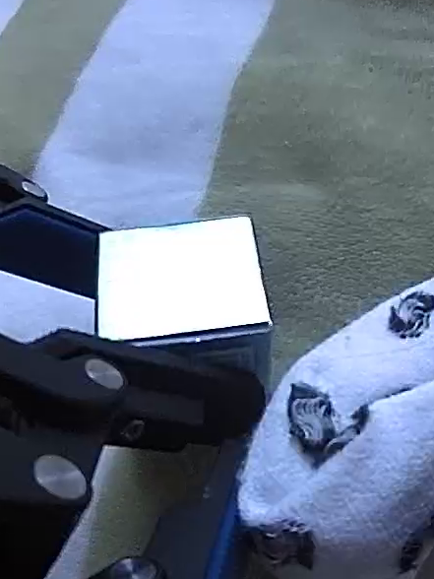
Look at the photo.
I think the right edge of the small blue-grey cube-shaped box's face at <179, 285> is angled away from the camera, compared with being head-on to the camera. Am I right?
No
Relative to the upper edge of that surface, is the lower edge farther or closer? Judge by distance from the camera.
Closer
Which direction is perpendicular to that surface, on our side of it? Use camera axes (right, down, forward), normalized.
x=-0.10, y=-0.59, z=-0.80
